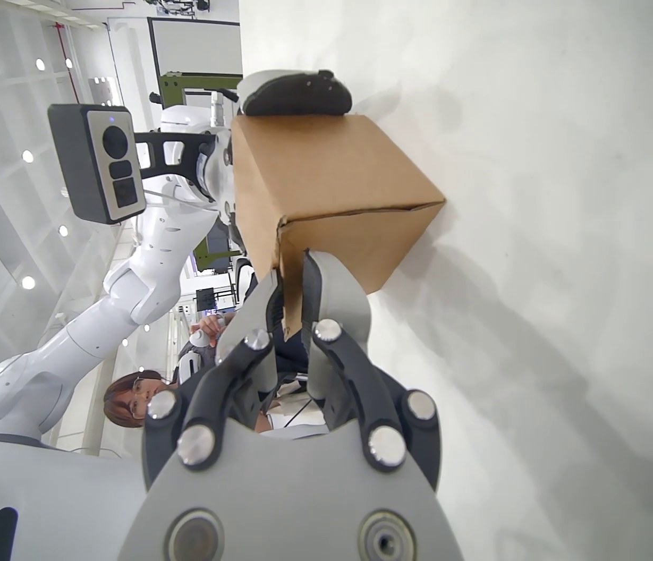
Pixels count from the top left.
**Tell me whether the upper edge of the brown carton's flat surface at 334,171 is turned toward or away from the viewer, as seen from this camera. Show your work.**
Normal (right, down, forward): (0.20, -0.49, -0.85)
Result: away from the viewer

